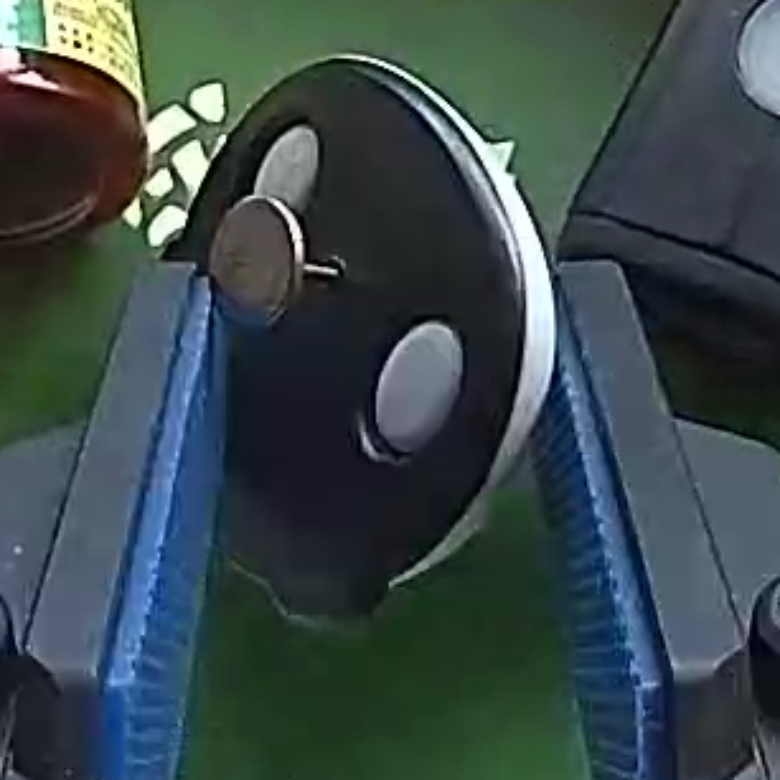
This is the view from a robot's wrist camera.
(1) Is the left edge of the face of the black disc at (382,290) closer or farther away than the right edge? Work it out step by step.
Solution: Normal (right, down, forward): [-0.51, -0.18, -0.84]
Result: Farther away
